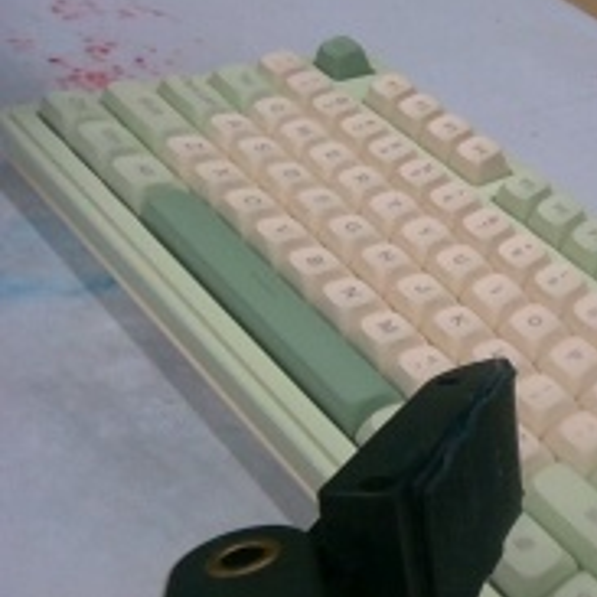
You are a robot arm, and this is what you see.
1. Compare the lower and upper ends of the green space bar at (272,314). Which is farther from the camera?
upper
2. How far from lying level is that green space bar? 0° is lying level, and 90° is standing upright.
0°
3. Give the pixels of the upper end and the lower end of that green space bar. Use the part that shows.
(151,191) and (375,419)
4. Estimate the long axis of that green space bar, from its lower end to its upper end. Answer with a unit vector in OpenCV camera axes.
(-0.48, -0.53, 0.70)
